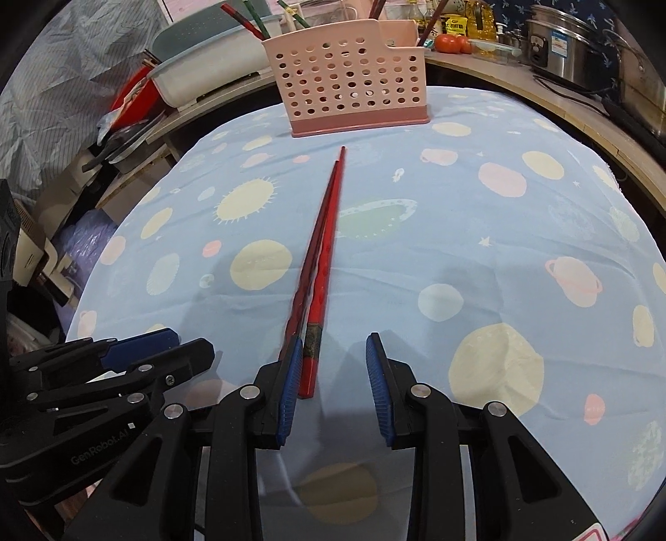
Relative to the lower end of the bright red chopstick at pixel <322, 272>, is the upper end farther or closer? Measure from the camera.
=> farther
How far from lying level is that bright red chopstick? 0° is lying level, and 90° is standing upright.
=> 0°
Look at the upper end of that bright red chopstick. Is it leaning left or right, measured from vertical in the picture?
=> right
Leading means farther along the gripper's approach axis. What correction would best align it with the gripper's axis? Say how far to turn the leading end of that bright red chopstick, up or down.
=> turn it down by 41°
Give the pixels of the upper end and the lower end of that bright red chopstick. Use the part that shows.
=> <343, 146> and <304, 398>
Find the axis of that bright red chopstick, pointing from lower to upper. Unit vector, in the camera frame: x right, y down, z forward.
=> x=0.10, y=-0.80, z=0.59
